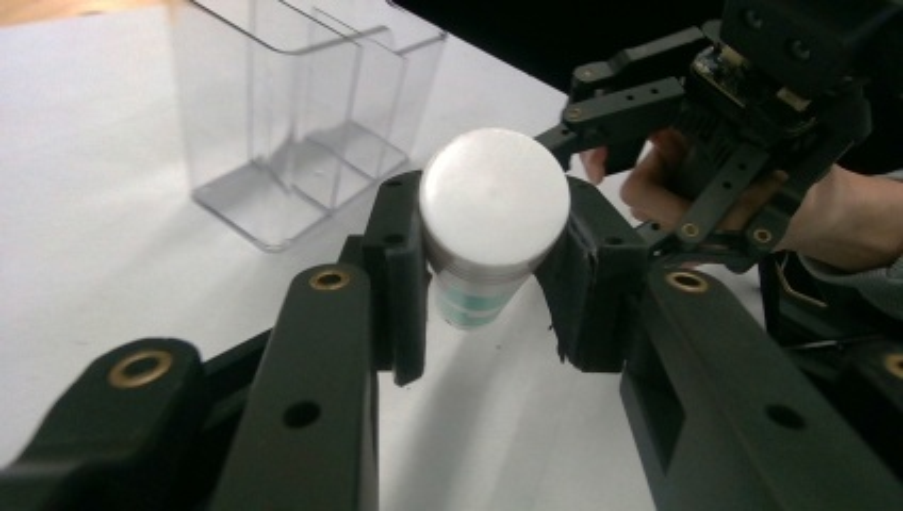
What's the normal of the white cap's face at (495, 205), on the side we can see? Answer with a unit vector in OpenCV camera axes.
x=-0.01, y=-0.24, z=-0.97

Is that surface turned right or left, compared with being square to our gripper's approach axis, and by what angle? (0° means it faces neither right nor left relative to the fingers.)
left by 1 degree

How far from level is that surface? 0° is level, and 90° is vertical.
35 degrees

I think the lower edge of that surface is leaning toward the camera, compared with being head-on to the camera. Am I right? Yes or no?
yes

